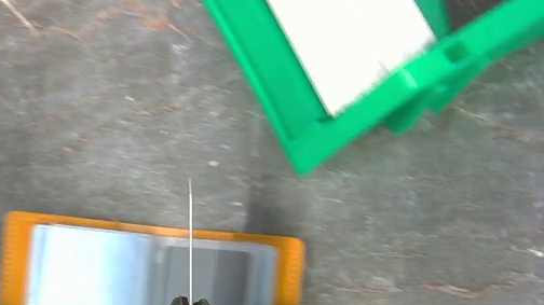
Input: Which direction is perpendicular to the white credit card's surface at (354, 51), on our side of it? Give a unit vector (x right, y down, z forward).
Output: x=-0.03, y=-0.28, z=-0.96
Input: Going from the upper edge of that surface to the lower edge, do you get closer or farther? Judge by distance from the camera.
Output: Closer
